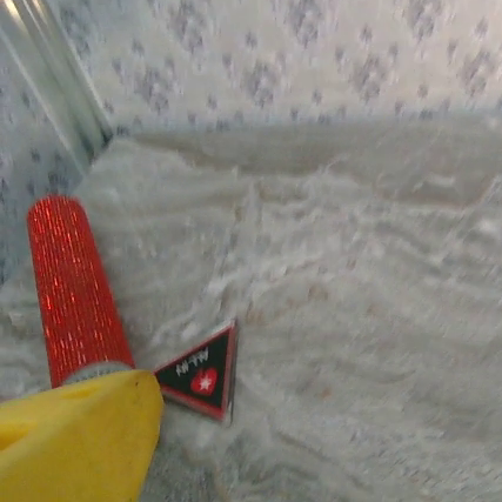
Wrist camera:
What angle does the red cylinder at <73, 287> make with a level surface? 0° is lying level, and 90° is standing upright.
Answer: 1°
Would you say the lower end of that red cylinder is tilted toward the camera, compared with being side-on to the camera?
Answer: yep
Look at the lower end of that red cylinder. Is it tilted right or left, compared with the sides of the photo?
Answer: right
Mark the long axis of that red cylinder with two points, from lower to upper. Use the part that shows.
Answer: <93, 378> and <53, 195>
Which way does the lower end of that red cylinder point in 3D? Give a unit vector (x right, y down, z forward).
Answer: [0.37, 0.57, -0.73]
